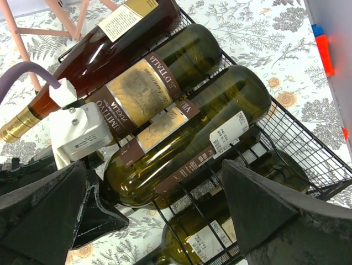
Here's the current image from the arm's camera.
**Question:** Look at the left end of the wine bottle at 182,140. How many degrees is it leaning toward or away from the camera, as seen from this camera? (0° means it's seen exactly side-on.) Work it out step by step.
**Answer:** Ends: left 110,200; right 257,77
Axis, right to left (right, down, forward): [-0.76, 0.64, -0.06]
Result: toward by 4°

